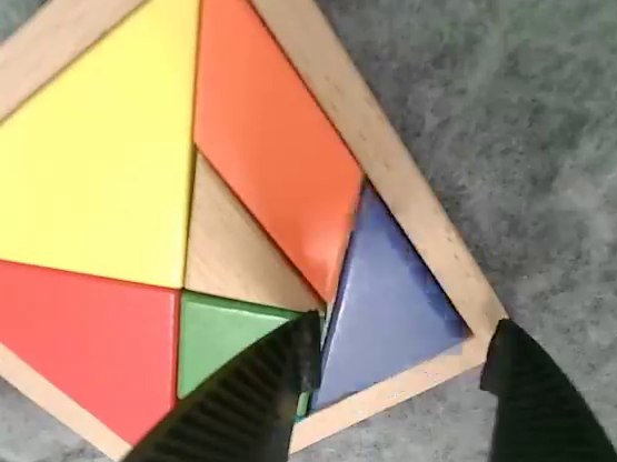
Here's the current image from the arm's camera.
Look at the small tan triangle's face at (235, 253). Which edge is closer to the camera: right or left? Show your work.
Normal (right, down, forward): [-0.09, 0.43, -0.90]
Result: Right
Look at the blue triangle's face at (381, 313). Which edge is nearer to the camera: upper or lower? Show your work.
Normal (right, down, forward): [-0.08, 0.44, -0.90]
Result: Upper
